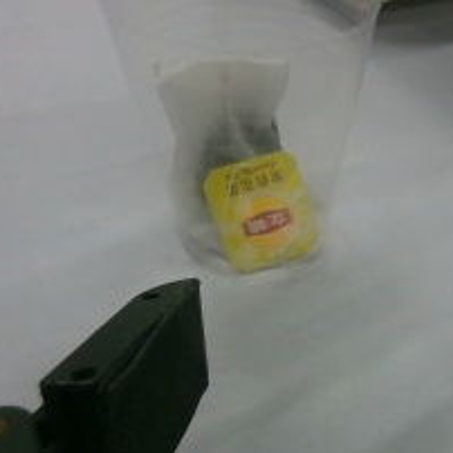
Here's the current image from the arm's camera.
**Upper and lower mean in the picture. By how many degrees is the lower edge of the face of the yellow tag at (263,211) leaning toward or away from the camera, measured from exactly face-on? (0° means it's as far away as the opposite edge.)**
Away by 8°.

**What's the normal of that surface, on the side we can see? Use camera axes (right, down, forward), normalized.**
x=0.02, y=0.16, z=-0.99

